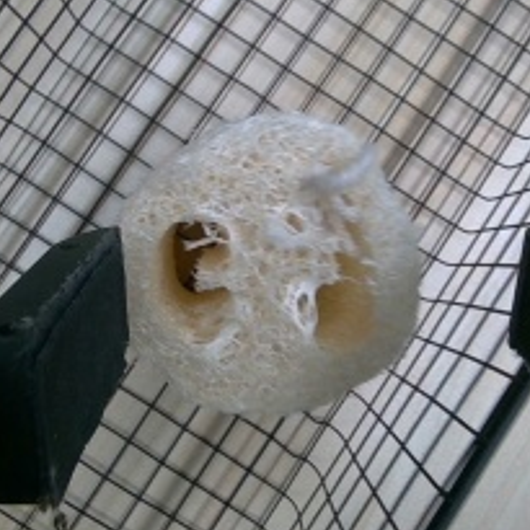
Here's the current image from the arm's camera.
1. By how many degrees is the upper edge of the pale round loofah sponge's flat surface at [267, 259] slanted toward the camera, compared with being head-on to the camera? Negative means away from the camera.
16
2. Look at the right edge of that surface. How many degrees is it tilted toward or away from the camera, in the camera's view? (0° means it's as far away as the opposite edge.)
toward by 3°
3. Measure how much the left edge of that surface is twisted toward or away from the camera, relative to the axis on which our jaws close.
away by 2°
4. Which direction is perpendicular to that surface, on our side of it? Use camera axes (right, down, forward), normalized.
(-0.05, 0.29, -0.96)
